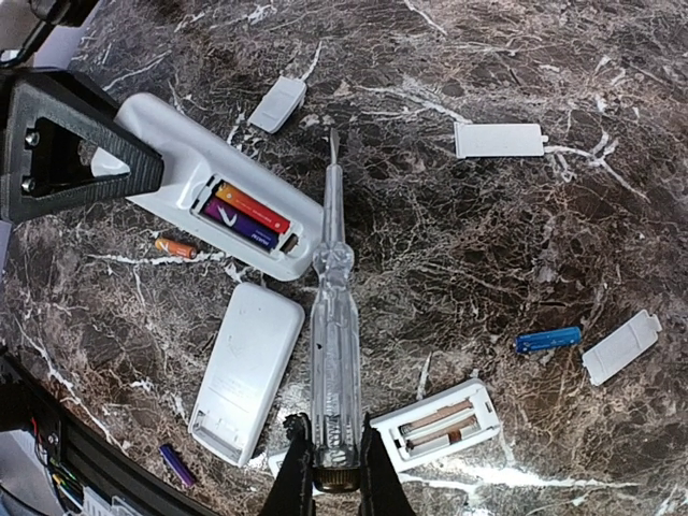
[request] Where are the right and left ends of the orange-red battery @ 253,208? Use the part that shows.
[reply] 288,229 and 219,187
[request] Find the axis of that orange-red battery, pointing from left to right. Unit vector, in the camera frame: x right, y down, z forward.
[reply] x=0.74, y=0.46, z=0.50
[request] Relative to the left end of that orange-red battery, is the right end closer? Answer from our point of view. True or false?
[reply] false
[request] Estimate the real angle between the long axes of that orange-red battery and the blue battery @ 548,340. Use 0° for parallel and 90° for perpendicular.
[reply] 60°
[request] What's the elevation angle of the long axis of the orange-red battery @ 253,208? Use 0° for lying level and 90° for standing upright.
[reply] 48°
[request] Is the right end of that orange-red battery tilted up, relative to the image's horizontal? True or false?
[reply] false
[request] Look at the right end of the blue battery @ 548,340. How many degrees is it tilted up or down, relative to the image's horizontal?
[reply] up by 9°
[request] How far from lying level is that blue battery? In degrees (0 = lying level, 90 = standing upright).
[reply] 0°
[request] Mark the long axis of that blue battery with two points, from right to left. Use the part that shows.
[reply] 580,334 and 515,345
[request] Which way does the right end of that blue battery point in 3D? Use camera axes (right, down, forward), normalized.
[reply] x=0.95, y=-0.14, z=-0.27
